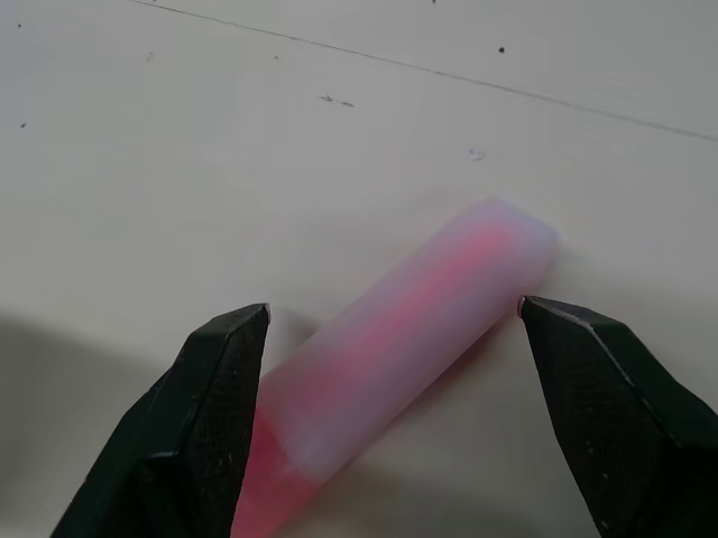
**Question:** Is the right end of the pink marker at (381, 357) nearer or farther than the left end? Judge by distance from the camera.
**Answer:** Farther.

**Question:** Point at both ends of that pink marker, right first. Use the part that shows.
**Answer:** (531, 210) and (217, 516)

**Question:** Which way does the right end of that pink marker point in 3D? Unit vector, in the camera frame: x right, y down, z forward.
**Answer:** (0.72, -0.64, 0.27)

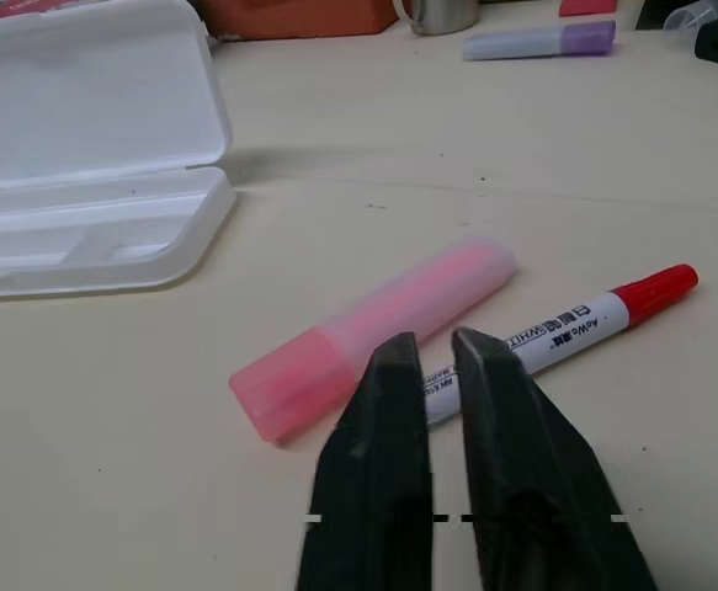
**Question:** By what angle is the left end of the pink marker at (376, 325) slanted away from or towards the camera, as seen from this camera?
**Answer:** 23 degrees towards the camera.

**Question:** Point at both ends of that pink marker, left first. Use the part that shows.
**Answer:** (246, 413) and (503, 241)

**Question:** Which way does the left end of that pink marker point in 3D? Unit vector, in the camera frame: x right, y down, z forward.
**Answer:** (-0.79, 0.50, -0.35)

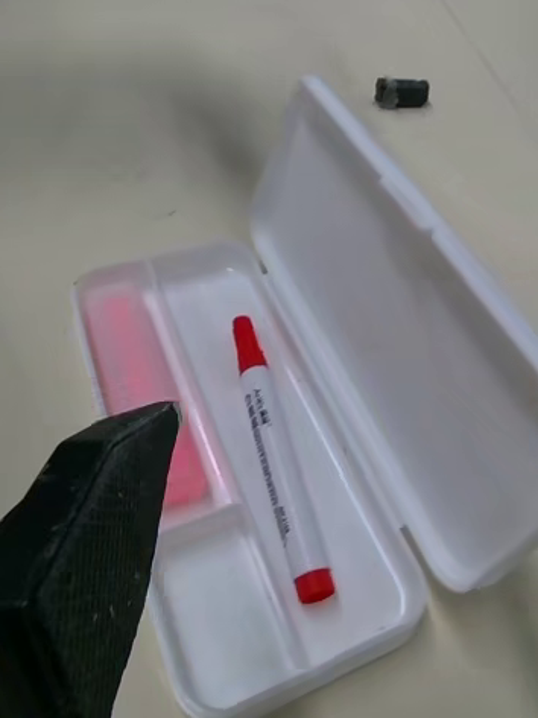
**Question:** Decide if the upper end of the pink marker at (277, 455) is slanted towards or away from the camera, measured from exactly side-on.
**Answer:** Away from the camera.

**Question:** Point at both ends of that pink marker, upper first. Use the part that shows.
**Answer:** (237, 317) and (319, 601)

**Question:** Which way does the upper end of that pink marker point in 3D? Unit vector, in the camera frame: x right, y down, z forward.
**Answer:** (-0.25, -0.80, 0.54)

